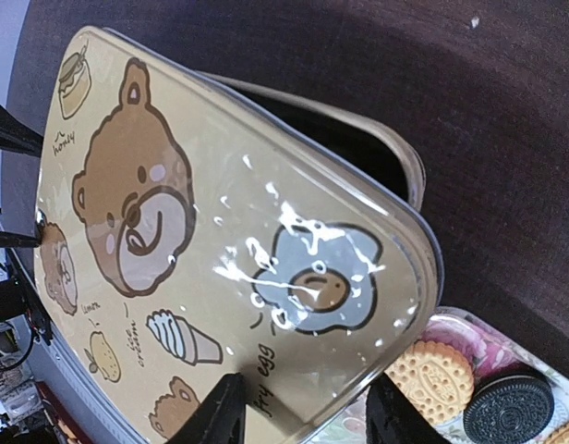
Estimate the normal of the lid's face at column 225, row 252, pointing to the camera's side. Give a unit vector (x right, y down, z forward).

x=-0.45, y=0.18, z=-0.87

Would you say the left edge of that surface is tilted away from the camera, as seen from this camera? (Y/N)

Y

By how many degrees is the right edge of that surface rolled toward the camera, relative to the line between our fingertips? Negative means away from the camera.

24

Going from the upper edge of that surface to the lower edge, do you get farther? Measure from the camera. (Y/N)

Y

